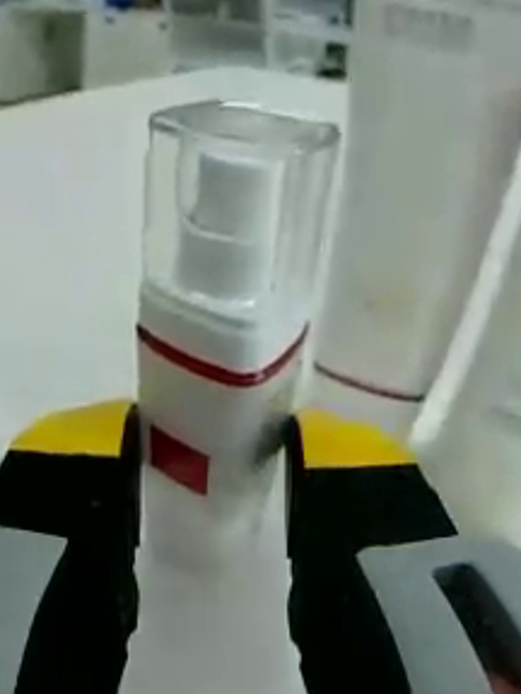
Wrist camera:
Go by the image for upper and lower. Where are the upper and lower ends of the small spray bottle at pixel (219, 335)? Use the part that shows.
(241, 103) and (196, 563)
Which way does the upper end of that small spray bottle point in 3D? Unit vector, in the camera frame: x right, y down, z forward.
[0.11, -0.83, -0.54]
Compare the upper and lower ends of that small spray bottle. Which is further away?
lower
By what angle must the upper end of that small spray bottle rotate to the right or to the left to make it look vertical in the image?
turn it 6 degrees left
